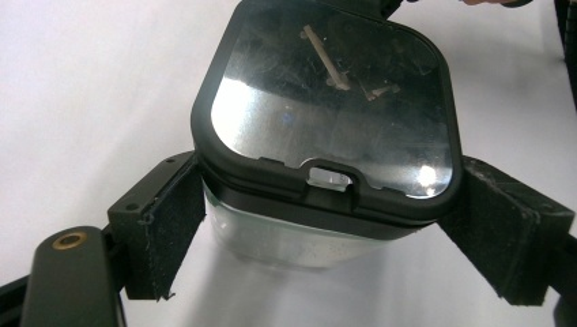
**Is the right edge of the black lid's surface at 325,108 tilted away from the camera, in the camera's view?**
yes

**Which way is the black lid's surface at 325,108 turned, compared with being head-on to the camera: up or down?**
up

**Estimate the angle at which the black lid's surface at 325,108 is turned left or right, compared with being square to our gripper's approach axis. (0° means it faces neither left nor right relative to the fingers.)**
11 degrees right

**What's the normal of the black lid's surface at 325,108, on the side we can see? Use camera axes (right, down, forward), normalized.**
[0.14, -0.41, -0.90]

